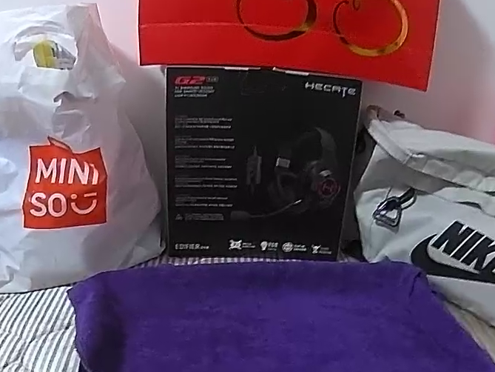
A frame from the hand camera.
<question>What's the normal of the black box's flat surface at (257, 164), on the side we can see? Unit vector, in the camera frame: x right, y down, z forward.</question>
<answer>x=0.07, y=0.28, z=-0.96</answer>
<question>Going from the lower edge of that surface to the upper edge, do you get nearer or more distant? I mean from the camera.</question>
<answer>Nearer.</answer>
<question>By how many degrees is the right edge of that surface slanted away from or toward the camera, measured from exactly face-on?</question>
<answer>Away from the camera by 5°.</answer>
